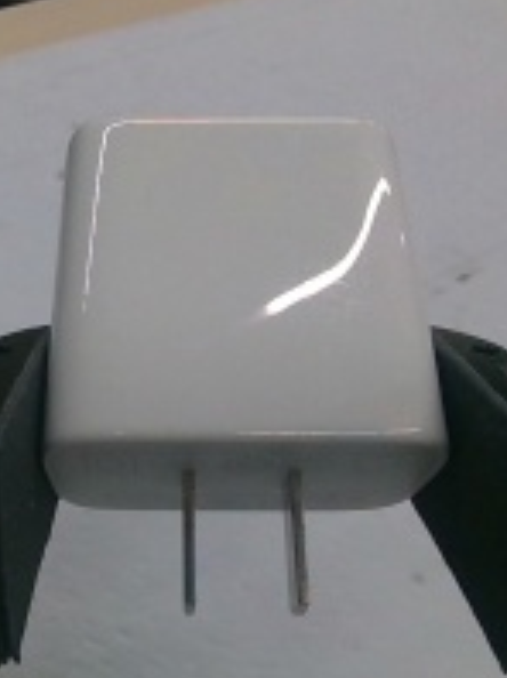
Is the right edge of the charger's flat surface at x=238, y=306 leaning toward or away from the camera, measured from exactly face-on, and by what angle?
Away by 5°
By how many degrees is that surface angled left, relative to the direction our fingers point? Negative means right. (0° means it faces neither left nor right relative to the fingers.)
0
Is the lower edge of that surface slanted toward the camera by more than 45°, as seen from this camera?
No
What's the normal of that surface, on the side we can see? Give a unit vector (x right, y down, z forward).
(0.10, -0.48, -0.87)
